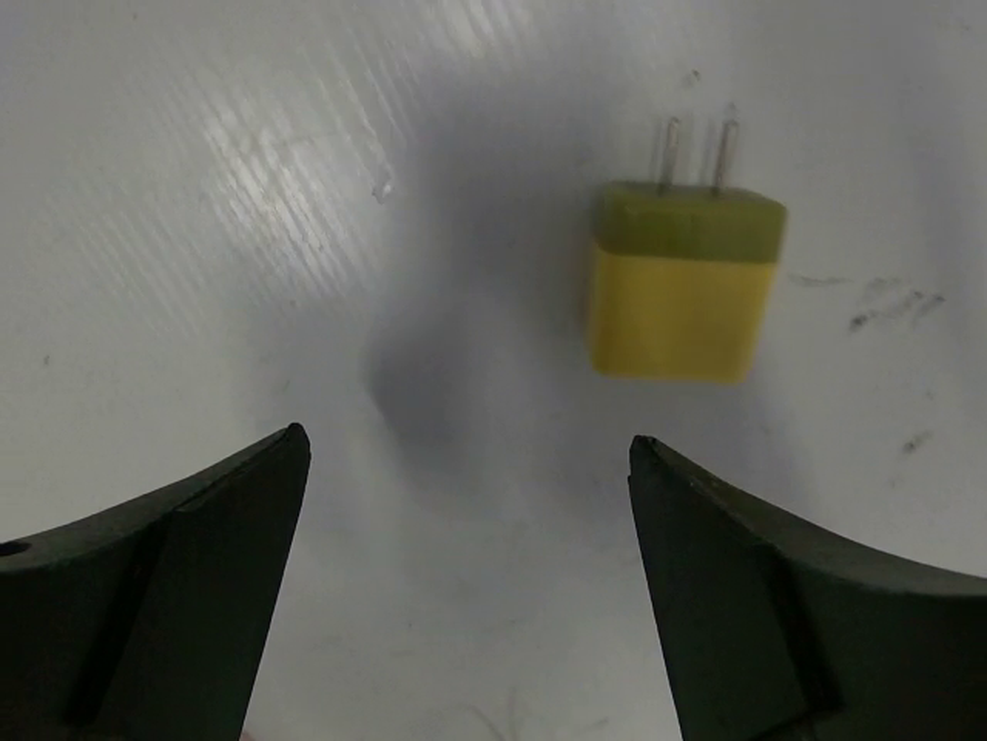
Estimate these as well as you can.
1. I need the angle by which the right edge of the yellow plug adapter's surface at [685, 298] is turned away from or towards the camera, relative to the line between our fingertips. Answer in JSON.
{"direction": "towards", "degrees": 4}
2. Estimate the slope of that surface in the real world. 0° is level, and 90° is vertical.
6 degrees
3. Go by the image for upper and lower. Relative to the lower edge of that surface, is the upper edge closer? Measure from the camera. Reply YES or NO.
YES
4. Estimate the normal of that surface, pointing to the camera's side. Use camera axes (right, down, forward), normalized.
[-0.09, 0.47, -0.88]
